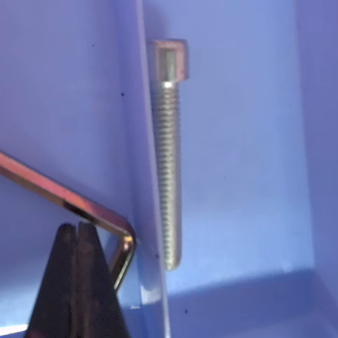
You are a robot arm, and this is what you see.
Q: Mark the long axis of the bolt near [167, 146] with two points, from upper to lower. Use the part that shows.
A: [163, 40] and [172, 270]
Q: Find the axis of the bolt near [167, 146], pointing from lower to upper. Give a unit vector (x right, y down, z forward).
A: (0.00, -0.91, -0.41)
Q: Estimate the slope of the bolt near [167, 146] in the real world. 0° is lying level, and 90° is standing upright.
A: 4 deg
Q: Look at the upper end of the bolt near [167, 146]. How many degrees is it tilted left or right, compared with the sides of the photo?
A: 2 deg left
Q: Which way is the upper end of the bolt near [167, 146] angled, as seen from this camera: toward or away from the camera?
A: Toward the camera
